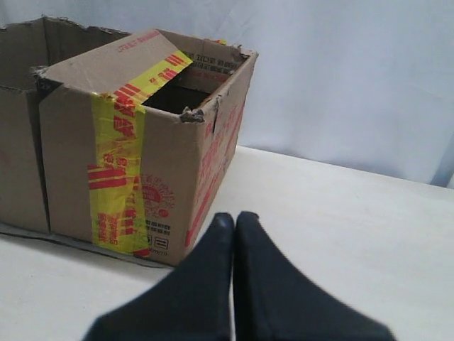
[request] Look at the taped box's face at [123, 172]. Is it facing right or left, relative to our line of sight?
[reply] left
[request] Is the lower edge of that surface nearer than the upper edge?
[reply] no
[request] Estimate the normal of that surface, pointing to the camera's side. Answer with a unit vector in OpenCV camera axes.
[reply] (-0.19, 0.53, -0.83)
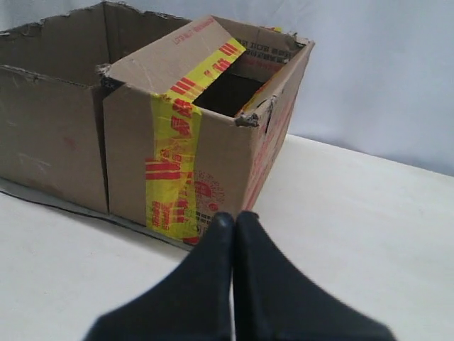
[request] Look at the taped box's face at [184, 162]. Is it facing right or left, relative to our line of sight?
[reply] left
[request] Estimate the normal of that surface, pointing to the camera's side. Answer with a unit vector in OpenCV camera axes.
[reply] (-0.32, 0.58, -0.75)
